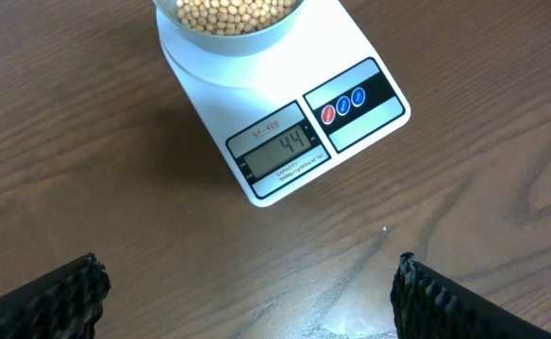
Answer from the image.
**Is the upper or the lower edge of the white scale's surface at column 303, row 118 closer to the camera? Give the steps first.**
Normal (right, down, forward): (0.08, -0.08, -0.99)
Result: lower

